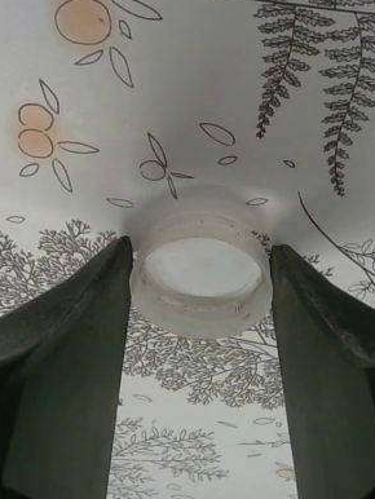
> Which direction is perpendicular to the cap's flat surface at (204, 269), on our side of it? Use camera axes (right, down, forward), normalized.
[-0.09, 0.69, -0.72]
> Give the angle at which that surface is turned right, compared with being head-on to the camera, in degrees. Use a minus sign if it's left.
-5
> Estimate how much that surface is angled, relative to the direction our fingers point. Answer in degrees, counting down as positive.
-13
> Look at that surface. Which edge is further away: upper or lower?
lower
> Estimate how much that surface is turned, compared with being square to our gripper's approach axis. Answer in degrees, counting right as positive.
-3
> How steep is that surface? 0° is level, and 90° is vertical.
1°
